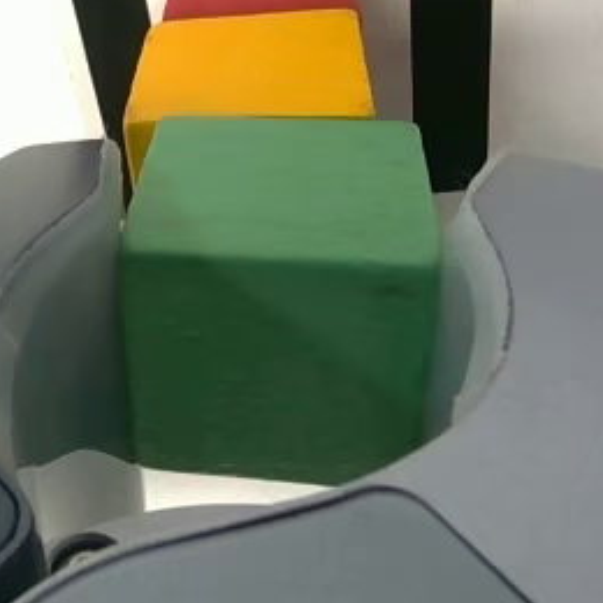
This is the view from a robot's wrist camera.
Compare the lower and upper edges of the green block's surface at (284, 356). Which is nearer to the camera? The upper edge.
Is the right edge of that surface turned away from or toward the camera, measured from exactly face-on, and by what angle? Toward the camera by 5 deg.
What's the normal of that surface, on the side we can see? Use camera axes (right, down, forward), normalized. (-0.06, 0.49, -0.87)
